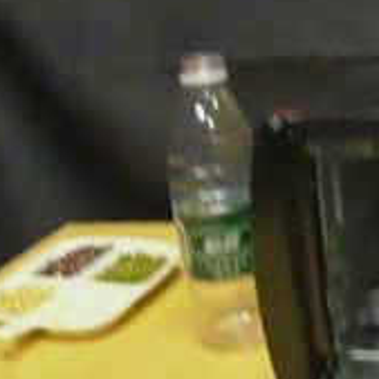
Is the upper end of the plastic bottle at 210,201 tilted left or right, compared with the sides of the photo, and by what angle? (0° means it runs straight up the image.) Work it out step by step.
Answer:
Ends: upper 202,52; lower 231,349
Result: 6° left.
